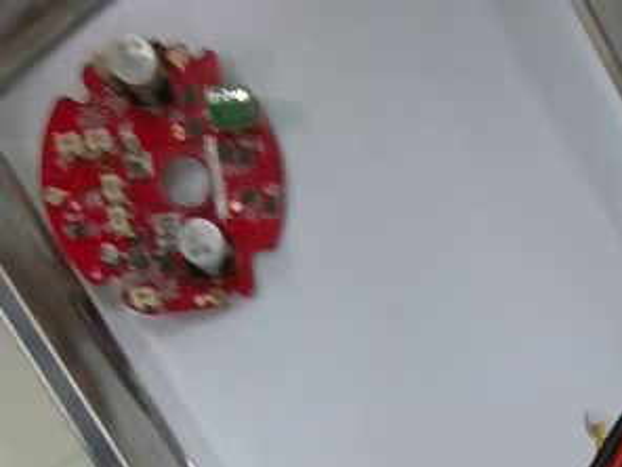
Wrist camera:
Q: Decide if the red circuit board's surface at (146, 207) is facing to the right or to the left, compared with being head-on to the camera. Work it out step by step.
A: Normal (right, down, forward): (-0.14, -0.29, -0.95)
Result: Left
